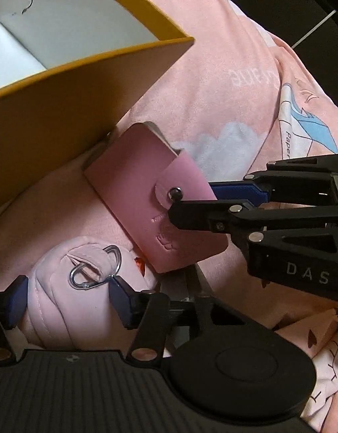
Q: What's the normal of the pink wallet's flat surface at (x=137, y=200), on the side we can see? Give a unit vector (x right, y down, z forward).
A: (-0.24, 0.34, -0.91)
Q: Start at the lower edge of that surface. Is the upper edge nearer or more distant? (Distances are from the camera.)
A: nearer
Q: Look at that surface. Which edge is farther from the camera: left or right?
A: left
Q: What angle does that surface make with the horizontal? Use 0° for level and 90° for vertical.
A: 62°
